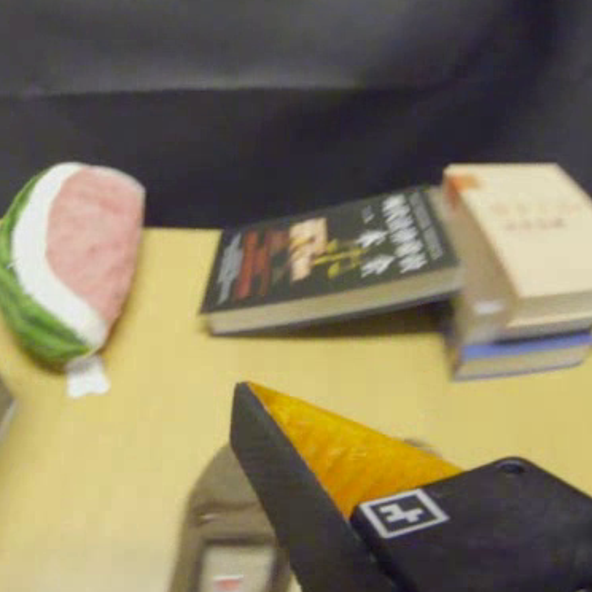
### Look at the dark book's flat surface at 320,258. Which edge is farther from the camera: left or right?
the left edge

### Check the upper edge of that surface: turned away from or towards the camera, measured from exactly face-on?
away from the camera

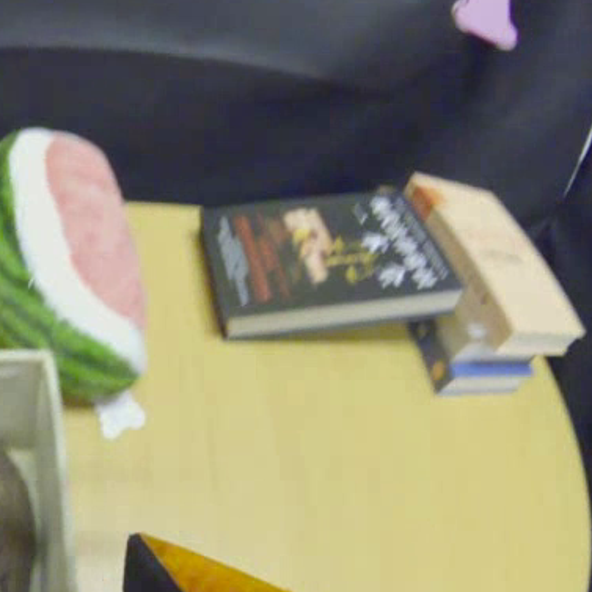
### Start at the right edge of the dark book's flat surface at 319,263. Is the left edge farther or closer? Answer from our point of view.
closer

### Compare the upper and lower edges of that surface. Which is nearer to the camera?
the lower edge

